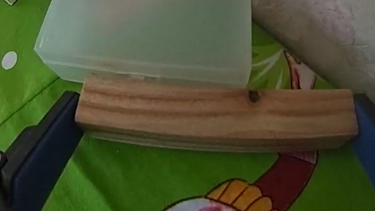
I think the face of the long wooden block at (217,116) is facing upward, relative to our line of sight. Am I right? Yes.
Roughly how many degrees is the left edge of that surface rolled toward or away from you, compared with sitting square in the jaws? Toward by 2°.
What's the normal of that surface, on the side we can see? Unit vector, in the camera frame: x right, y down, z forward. x=-0.05, y=-0.31, z=-0.95
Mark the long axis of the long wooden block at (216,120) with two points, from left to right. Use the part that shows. (76,103) and (357,120)
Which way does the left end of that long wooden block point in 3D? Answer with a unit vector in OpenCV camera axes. x=-0.99, y=-0.08, z=0.07
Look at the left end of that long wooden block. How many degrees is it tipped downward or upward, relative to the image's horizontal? Up by 3°.
